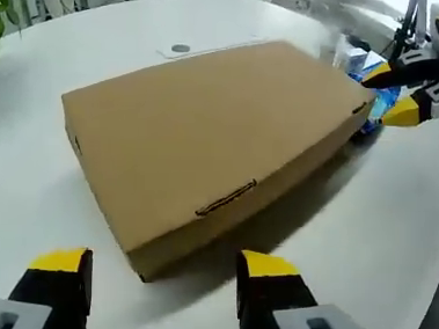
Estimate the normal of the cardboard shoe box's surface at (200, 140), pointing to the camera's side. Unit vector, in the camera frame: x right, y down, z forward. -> x=0.14, y=-0.63, z=-0.77
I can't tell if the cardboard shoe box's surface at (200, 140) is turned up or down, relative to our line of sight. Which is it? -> Up.
